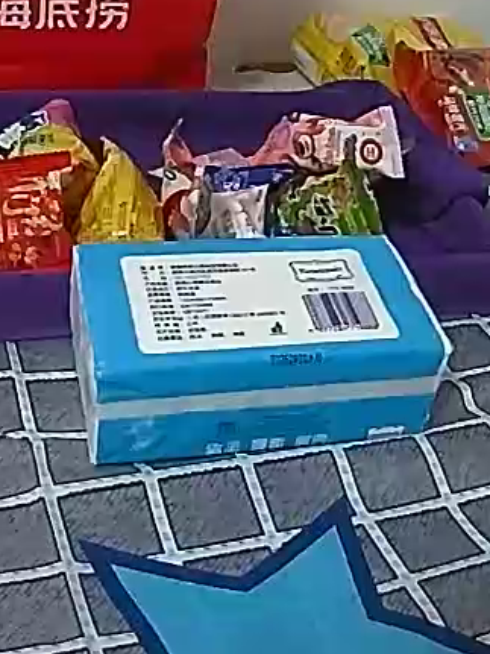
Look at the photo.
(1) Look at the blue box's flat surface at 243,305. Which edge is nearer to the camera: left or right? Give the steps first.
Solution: Normal (right, down, forward): x=0.14, y=-0.73, z=-0.67
Result: The left edge.
